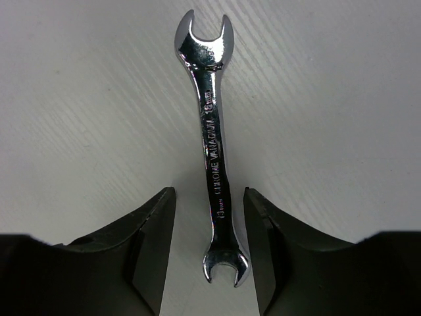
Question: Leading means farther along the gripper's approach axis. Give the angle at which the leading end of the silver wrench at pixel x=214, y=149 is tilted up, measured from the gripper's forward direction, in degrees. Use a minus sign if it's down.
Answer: 48

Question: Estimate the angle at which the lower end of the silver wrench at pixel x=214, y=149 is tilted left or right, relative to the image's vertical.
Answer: 6° right

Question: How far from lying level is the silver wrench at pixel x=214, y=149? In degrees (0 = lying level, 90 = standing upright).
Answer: 1°

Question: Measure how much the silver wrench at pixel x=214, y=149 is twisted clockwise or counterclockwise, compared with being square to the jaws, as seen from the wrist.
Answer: 8° counterclockwise

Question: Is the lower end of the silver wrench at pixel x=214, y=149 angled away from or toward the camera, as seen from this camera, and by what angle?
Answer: 8° away

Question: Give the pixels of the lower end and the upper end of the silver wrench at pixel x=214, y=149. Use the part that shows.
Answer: x=229, y=287 and x=199, y=9

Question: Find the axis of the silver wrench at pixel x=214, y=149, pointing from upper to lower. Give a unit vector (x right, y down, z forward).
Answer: x=0.11, y=0.99, z=0.13

